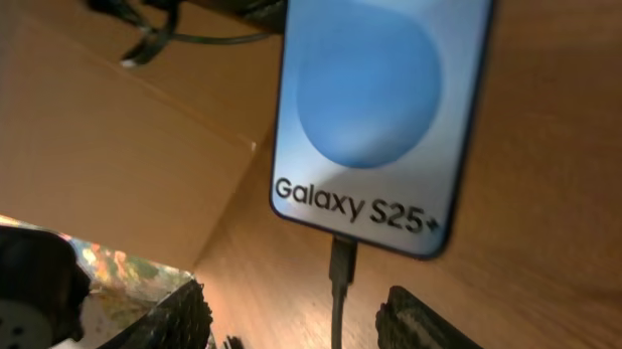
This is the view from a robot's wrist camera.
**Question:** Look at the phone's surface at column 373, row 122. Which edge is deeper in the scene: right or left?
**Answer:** The left edge

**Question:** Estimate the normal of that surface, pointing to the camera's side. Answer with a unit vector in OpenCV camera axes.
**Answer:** (-0.47, 0.05, -0.88)

